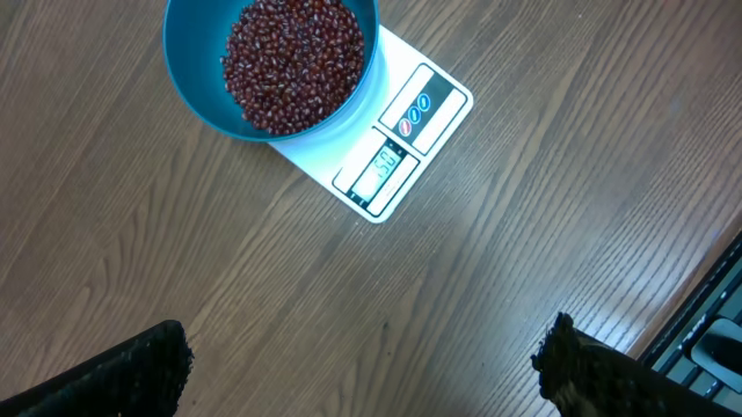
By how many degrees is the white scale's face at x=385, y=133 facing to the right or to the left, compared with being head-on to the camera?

To the left by 2°.

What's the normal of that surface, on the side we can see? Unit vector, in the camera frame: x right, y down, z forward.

[-0.07, 0.05, -1.00]

